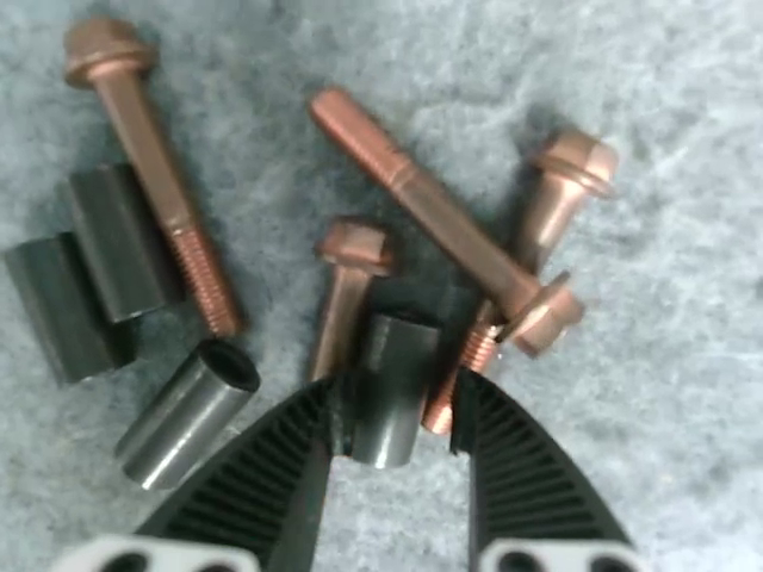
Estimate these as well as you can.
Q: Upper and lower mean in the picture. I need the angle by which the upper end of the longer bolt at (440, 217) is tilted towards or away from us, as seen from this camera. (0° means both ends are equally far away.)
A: 6° away from us
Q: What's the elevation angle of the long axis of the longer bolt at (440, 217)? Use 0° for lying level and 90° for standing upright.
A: 4°
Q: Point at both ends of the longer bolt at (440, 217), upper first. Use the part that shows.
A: (318, 93) and (559, 337)
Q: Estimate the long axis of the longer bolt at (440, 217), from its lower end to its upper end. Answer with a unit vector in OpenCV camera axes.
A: [-0.69, -0.72, 0.08]
